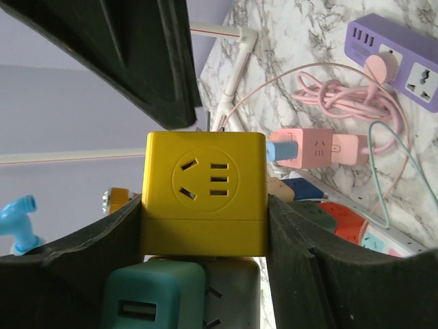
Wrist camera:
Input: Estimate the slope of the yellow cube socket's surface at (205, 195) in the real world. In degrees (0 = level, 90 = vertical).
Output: 67°
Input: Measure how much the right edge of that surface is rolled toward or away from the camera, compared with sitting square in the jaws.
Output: 0°
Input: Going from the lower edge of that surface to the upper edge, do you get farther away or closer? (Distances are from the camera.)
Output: farther away
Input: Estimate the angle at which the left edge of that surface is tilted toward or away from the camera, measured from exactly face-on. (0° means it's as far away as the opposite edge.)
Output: 4° away
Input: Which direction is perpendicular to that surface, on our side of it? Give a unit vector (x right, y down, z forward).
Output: [-0.01, -0.27, -0.96]
